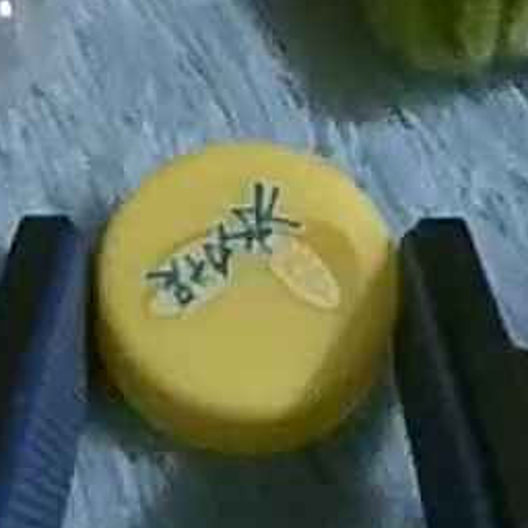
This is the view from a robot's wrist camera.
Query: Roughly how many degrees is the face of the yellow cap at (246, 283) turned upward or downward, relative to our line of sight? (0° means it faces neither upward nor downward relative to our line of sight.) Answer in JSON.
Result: {"direction": "up", "degrees": 17}
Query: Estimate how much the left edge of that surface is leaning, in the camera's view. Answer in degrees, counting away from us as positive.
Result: -5
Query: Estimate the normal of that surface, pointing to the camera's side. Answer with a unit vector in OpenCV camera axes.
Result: (0.09, -0.31, -0.95)
